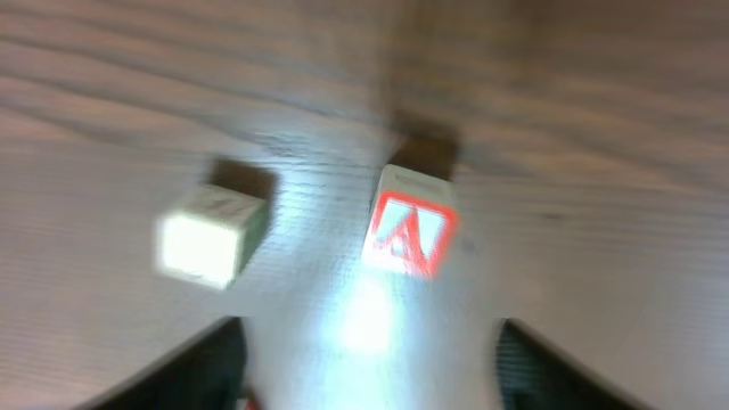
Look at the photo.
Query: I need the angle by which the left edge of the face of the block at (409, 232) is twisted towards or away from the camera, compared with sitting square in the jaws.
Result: 4° away
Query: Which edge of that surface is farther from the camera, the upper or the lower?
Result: lower
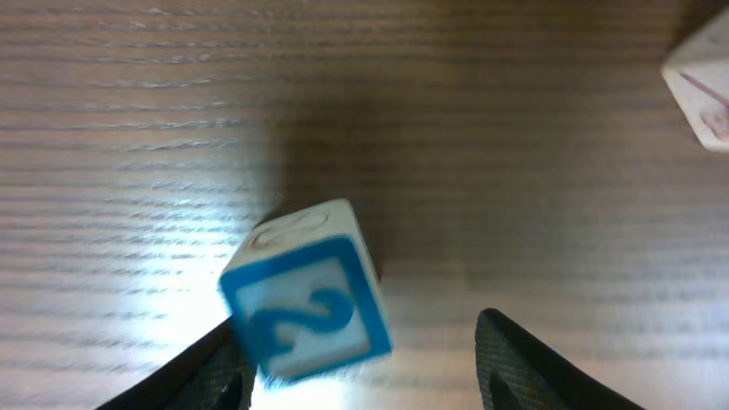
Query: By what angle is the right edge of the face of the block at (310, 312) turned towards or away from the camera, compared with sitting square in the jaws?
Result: 4° away
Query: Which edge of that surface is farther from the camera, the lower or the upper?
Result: lower
